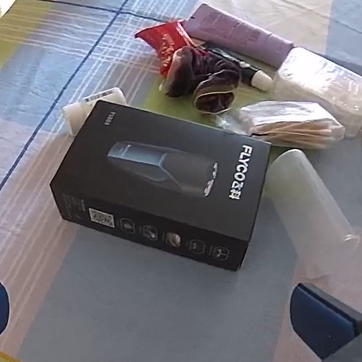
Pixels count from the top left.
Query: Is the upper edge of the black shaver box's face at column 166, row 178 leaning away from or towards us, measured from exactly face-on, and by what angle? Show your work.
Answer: Normal (right, down, forward): [0.05, -0.54, -0.84]
Result: Away by 33 deg
